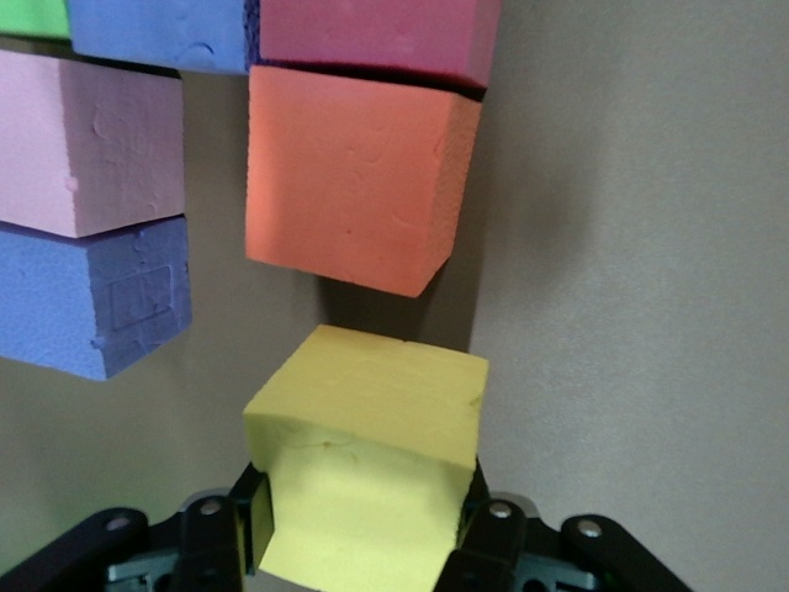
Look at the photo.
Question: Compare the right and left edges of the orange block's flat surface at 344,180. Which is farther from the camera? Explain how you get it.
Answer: Normal (right, down, forward): x=-0.27, y=0.31, z=-0.91
Result: the left edge

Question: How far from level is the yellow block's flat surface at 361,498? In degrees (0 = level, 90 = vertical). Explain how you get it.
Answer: Normal (right, down, forward): x=-0.25, y=0.30, z=-0.92
Up: x=-0.27, y=0.32, z=-0.91
Result: 2°

